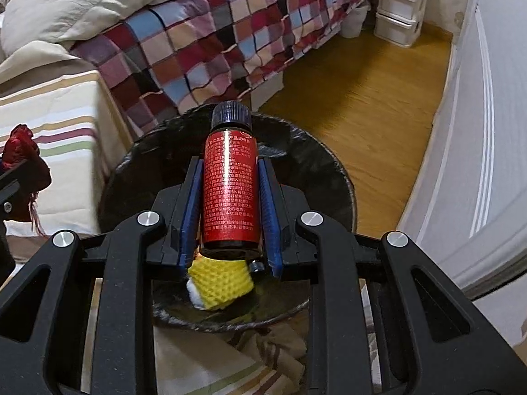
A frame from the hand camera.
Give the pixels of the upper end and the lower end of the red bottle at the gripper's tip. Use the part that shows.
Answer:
(231, 101) and (231, 259)
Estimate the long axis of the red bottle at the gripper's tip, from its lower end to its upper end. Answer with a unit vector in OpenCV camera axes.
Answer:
[-0.06, -0.92, 0.39]
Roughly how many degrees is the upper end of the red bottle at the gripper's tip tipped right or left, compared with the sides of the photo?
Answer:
0°
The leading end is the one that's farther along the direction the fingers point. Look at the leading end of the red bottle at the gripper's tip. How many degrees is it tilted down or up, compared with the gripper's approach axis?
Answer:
up by 31°
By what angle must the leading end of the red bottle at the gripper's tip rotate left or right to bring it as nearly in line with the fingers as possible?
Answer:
0°
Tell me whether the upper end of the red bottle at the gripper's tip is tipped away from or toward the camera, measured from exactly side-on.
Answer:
away
